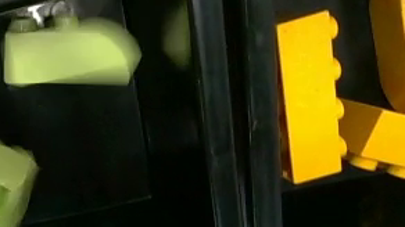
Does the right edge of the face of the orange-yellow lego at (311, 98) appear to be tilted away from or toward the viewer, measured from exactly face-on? away from the viewer
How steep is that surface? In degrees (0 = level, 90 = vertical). 4°
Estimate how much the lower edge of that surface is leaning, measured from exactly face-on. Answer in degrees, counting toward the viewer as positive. -8
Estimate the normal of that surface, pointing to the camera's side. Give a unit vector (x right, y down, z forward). [0.36, 0.13, -0.93]
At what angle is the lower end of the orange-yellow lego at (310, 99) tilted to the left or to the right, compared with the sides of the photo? to the right by 6°
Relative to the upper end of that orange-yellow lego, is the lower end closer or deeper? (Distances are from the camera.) deeper
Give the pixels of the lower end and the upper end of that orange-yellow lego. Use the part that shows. (318, 182) and (302, 15)
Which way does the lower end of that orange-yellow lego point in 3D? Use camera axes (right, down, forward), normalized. [0.16, 0.97, 0.20]
